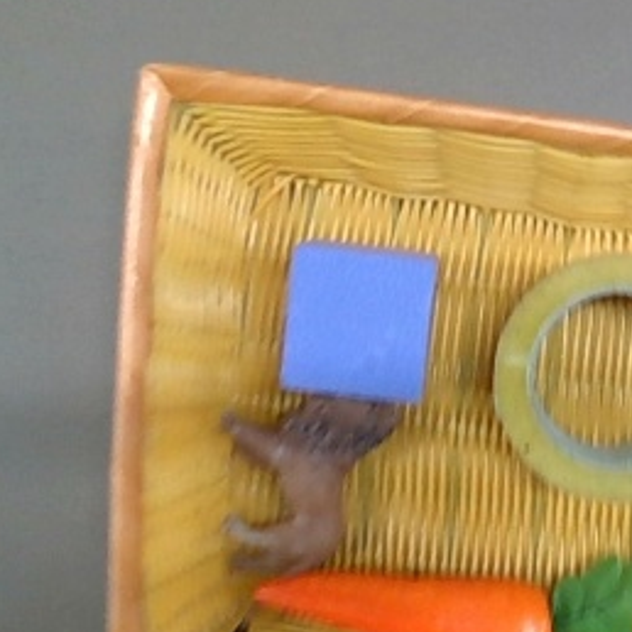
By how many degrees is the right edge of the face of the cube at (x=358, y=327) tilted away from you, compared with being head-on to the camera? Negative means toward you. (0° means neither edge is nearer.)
-6
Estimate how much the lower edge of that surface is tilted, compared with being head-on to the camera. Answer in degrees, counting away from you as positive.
2
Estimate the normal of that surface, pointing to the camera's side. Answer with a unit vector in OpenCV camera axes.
[-0.15, 0.02, -0.99]
